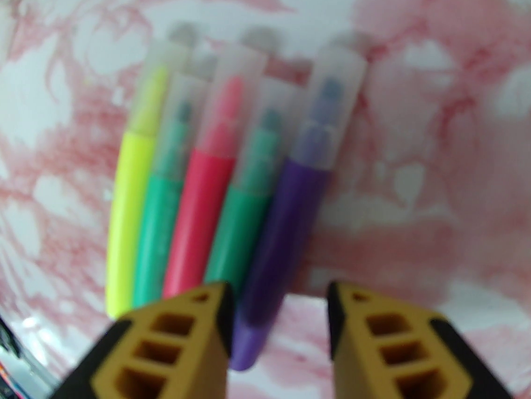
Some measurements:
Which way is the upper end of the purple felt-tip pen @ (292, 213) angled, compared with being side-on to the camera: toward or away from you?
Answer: Toward.
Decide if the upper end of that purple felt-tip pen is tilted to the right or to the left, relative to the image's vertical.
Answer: Right.
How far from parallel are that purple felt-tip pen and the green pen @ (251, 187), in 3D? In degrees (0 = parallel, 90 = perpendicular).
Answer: 1°.
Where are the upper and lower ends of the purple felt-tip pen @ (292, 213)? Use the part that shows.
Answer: (345, 48) and (235, 369)
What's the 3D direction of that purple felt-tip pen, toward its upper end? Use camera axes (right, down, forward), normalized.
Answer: [0.30, -0.93, -0.20]
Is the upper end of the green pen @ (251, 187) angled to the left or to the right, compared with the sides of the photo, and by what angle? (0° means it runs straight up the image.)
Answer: Right by 18°.
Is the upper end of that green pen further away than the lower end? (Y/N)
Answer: N
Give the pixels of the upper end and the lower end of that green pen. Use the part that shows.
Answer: (285, 82) and (219, 292)
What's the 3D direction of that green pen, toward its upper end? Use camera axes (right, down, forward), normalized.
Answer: [0.30, -0.93, -0.21]
